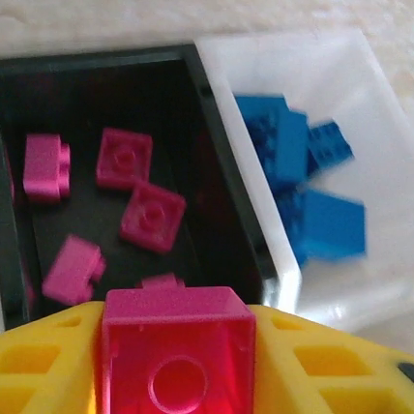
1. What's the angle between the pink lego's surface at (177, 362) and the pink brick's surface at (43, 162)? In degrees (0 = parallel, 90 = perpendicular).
24 degrees
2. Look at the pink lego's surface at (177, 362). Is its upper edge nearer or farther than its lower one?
Nearer
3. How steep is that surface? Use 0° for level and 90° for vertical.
24 degrees
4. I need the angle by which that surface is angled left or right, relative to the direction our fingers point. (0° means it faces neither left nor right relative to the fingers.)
8 degrees right
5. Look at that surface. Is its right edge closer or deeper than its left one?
Deeper
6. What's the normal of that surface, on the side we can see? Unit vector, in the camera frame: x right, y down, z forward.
x=0.21, y=0.10, z=-0.97
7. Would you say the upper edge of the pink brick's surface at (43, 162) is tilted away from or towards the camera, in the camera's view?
Away
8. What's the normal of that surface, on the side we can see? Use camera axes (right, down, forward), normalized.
x=0.31, y=-0.30, z=-0.90
